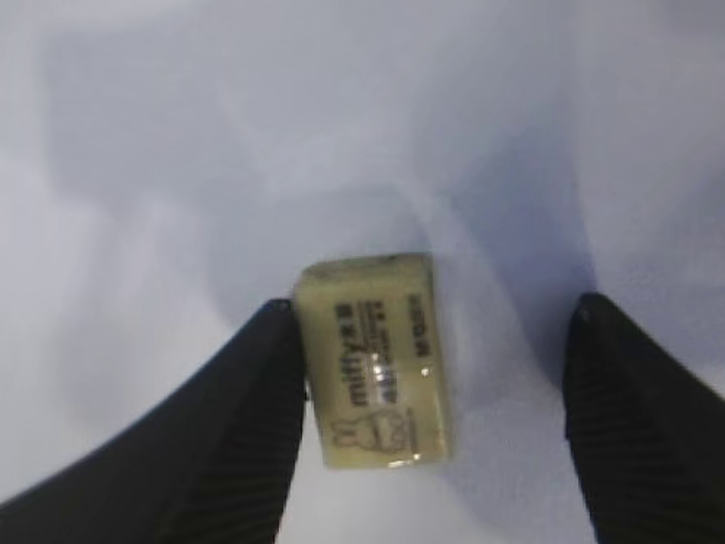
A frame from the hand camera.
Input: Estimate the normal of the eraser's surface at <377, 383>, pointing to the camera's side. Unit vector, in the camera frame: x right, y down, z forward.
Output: [-0.17, 0.35, -0.92]
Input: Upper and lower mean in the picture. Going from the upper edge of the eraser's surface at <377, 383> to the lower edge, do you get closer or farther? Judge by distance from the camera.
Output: Farther
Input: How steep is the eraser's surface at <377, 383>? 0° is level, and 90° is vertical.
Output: 2 deg
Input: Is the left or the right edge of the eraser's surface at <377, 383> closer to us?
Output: The right edge
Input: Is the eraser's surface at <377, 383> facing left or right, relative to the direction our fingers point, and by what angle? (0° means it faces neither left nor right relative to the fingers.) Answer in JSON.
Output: {"direction": "left", "degrees": 6}
